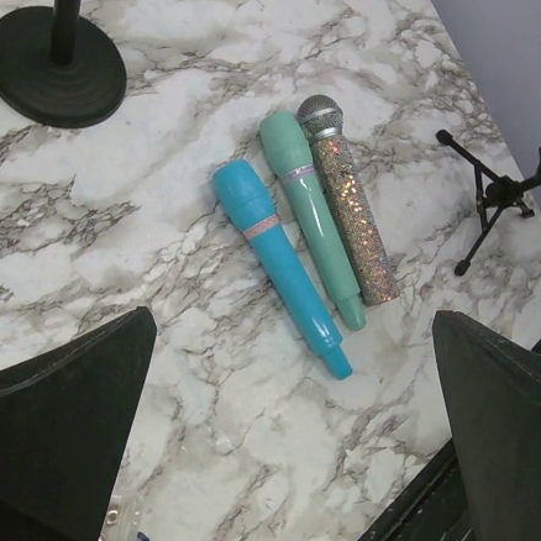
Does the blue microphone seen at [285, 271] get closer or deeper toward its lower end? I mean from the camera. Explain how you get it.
Ends: lower [346, 377]; upper [224, 165]
Axis, upper to lower (right, down, forward): (0.50, 0.86, 0.11)
Result: Deeper.
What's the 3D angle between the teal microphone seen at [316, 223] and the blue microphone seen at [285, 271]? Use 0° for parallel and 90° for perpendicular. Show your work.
Ends: lower [359, 328]; upper [272, 114]
Axis, upper to lower (right, down, forward): (0.38, 0.92, 0.03)
Other ends: upper [224, 165]; lower [346, 377]
Other axis, lower to upper: (-0.50, -0.86, -0.11)
Result: 9 degrees.
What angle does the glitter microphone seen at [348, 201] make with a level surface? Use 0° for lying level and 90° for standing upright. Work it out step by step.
Ends: lower [385, 301]; upper [309, 97]
Axis, upper to lower (right, down, forward): (0.35, 0.94, -0.01)
Up: (0.43, -0.22, -0.88)
Result: 3 degrees.
